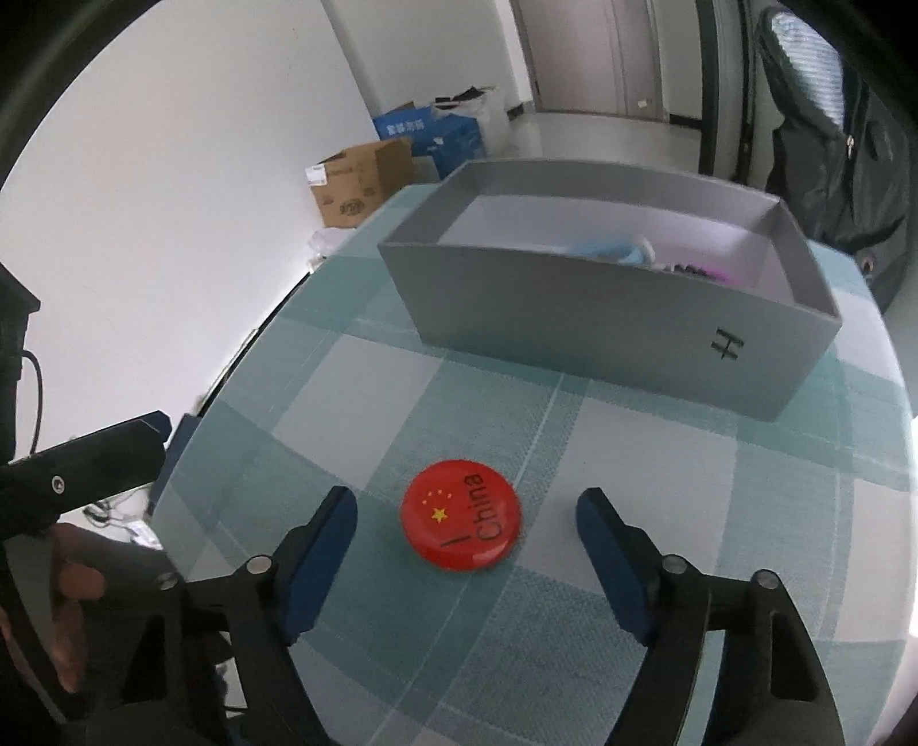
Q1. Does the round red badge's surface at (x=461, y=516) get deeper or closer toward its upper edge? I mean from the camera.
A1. Deeper.

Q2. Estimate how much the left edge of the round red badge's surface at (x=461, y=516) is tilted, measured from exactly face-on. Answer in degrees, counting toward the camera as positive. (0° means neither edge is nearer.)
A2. -4

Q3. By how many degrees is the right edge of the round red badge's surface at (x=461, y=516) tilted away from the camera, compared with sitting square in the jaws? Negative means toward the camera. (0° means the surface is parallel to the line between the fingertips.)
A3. -3

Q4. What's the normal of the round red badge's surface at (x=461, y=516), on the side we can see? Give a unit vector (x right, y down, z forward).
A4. x=-0.07, y=-0.68, z=-0.73

